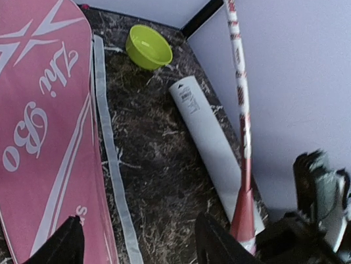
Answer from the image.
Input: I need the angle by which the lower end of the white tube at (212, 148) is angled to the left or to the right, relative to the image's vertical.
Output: 22° right
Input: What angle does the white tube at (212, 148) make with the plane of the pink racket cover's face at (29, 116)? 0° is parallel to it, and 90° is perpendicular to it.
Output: 4°
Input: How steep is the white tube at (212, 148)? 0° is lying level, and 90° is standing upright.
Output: 4°
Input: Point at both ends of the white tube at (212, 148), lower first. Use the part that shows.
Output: (239, 218) and (182, 79)
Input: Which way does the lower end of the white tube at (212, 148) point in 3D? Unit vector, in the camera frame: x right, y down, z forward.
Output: (0.39, 0.92, -0.09)
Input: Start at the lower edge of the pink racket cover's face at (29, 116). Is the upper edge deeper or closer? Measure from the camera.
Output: Deeper
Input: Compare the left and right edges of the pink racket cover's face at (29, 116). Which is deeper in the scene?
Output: Right
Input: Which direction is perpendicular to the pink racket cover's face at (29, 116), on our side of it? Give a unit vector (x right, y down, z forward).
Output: (0.65, -0.42, -0.64)
